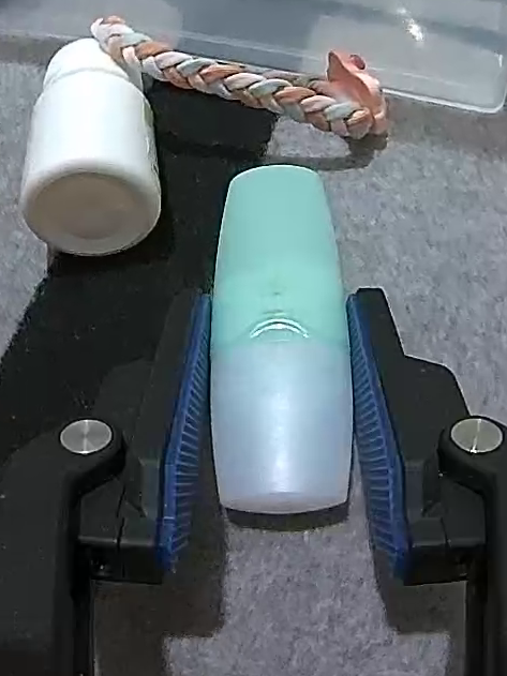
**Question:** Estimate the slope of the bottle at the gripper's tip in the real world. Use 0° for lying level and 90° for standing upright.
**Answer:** 6°

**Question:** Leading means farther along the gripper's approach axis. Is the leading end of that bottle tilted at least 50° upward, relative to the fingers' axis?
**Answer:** no

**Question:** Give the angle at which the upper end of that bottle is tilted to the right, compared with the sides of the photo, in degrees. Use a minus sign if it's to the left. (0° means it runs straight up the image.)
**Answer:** -1

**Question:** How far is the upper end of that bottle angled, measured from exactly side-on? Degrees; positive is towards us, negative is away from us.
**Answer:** -24

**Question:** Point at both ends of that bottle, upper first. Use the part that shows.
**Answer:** (x=276, y=165) and (x=281, y=513)

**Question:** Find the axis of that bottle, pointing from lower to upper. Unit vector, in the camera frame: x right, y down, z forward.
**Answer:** [0.01, -0.93, 0.38]

